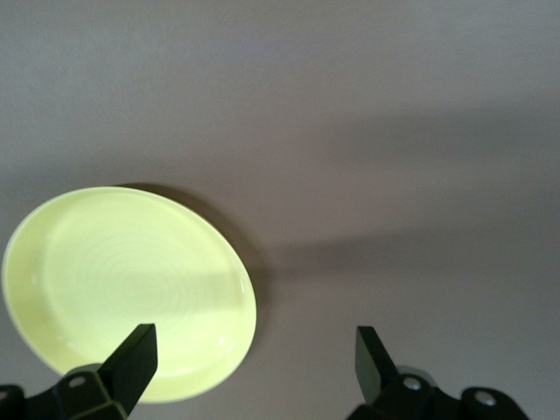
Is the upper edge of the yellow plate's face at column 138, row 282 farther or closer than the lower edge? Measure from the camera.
Closer.
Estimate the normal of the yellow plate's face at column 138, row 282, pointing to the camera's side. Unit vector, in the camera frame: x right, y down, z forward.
x=-0.03, y=0.32, z=-0.95
